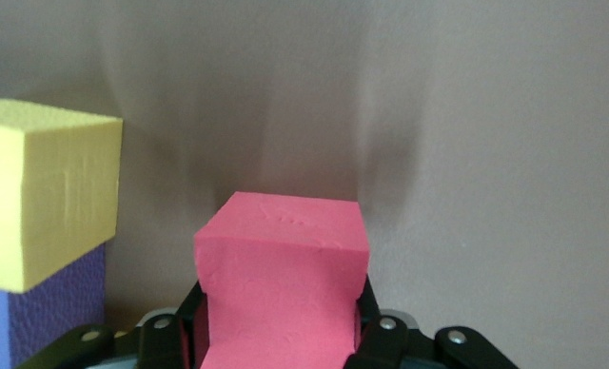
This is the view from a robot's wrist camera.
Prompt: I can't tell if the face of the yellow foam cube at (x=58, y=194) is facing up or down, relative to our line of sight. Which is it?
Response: down

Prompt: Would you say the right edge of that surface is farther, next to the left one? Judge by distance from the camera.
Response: yes

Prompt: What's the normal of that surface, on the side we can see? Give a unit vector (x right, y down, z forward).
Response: (0.98, 0.16, -0.08)

